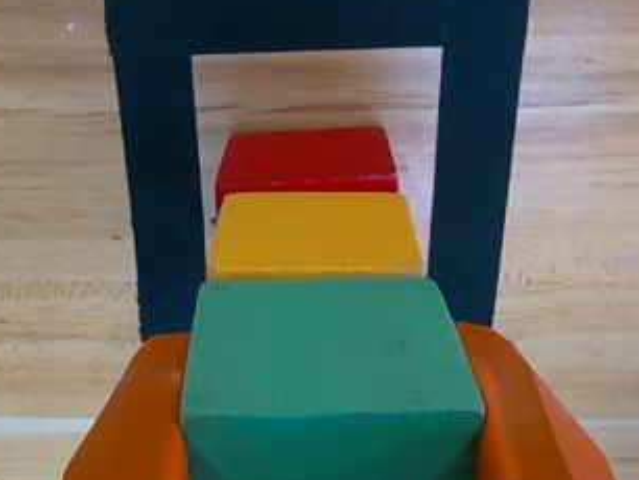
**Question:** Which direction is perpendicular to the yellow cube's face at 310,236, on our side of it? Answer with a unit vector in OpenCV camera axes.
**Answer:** (-0.02, -0.87, -0.49)

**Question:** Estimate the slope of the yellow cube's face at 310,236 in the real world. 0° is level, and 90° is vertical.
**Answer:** 82 degrees

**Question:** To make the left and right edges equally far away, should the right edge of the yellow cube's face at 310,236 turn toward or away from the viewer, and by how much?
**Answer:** turn it 4 degrees away from the viewer

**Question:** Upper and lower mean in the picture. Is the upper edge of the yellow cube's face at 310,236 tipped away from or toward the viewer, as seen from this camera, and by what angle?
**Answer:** 61 degrees away from the viewer

